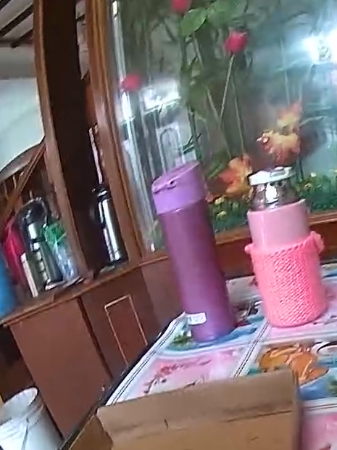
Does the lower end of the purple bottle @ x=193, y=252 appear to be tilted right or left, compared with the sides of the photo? right
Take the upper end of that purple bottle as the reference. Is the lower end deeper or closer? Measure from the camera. deeper
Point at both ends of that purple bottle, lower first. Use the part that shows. x=216, y=338 and x=176, y=166
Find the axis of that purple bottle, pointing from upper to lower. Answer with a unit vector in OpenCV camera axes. (0.27, 0.96, 0.07)
